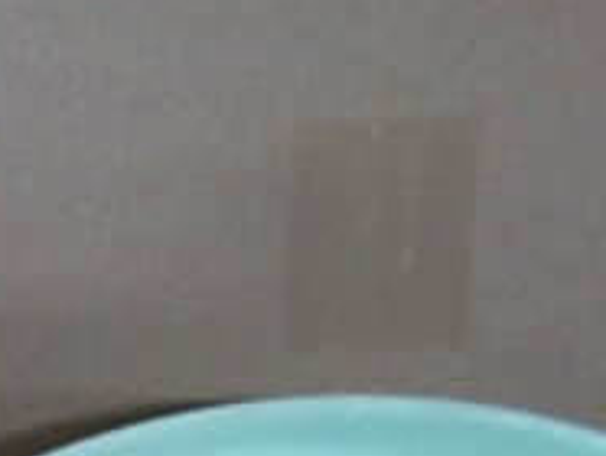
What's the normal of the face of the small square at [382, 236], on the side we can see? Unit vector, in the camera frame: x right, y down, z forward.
x=0.46, y=0.03, z=-0.89

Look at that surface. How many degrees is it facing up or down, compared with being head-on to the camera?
down by 2 deg

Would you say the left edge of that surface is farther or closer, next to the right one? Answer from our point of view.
closer

